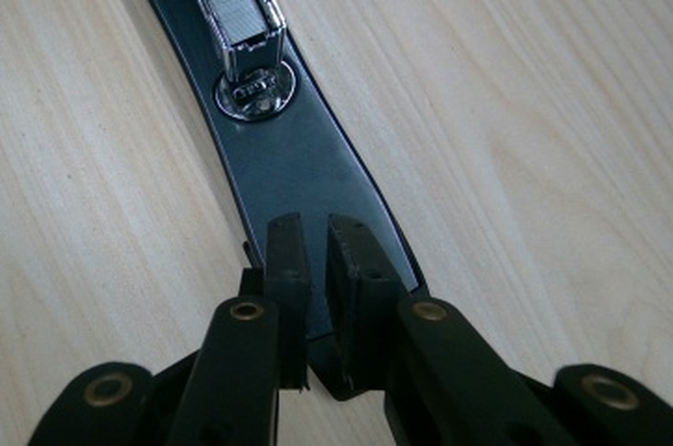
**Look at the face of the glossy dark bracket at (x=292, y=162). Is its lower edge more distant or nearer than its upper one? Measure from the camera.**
Nearer.

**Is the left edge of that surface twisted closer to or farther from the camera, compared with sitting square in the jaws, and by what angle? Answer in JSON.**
{"direction": "none", "degrees": 0}

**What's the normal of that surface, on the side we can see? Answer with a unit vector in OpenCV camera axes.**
[0.15, -0.11, -0.98]

